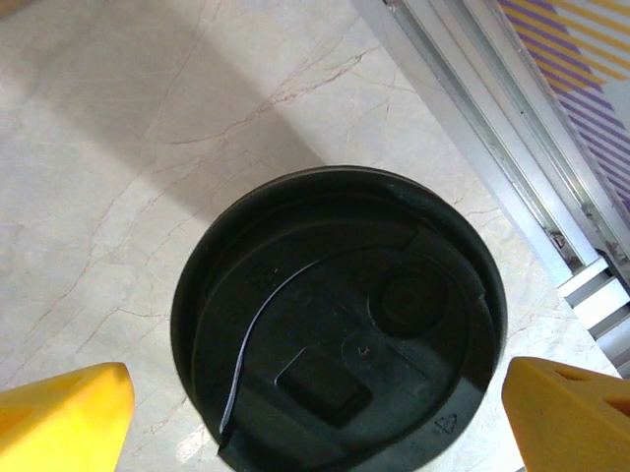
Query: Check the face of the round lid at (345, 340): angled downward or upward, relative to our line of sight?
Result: down
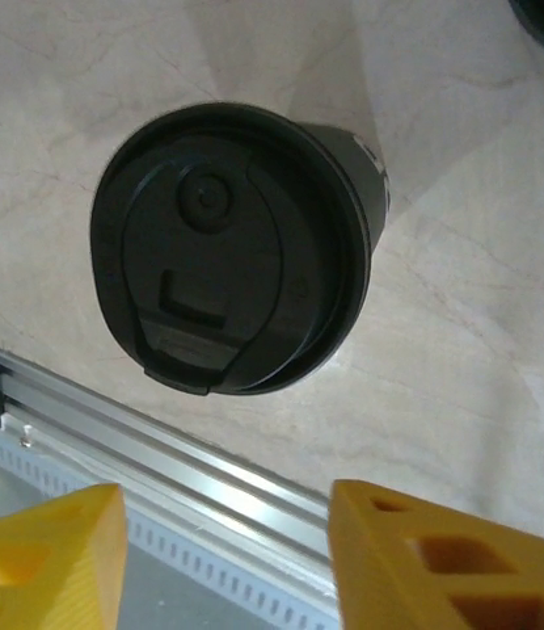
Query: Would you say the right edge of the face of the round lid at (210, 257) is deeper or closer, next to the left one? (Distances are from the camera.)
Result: closer
